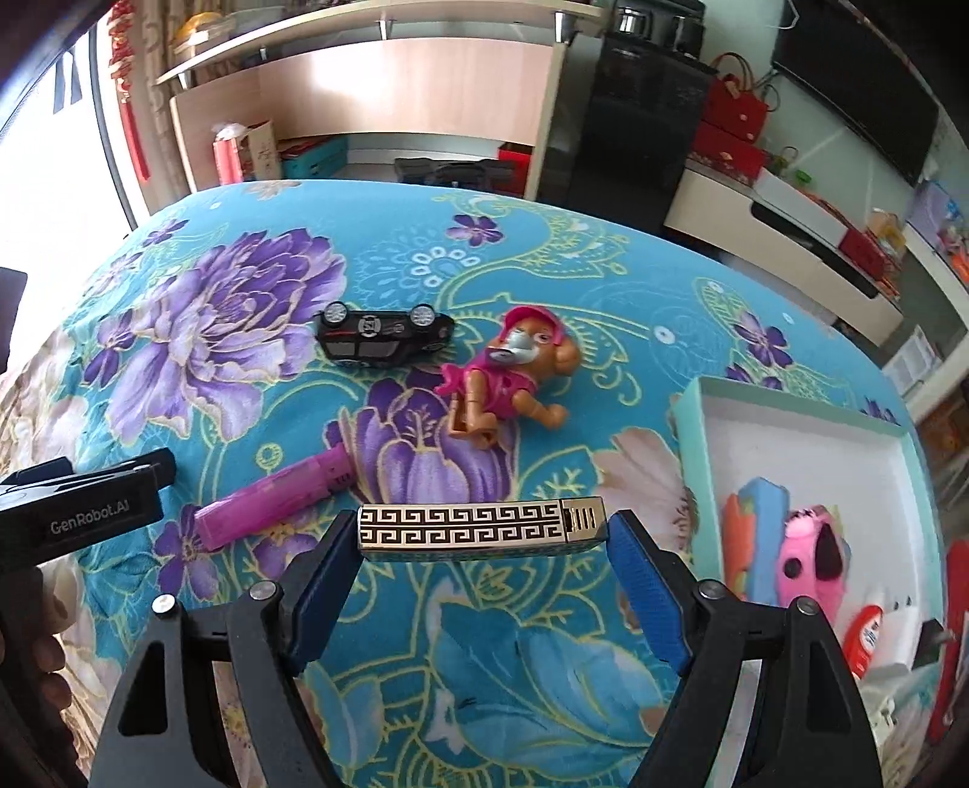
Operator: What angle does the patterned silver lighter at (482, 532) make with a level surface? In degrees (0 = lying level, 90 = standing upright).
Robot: 1 deg
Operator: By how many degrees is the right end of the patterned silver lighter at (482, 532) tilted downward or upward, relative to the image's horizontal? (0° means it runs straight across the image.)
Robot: 3 deg up
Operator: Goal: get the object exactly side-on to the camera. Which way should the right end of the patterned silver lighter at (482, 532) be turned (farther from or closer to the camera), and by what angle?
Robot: turn it 7 deg closer to the camera
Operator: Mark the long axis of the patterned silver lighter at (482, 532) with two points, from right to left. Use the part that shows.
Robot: (607, 521) and (357, 533)
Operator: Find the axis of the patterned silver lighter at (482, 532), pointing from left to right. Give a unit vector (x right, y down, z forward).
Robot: (0.99, 0.00, 0.13)
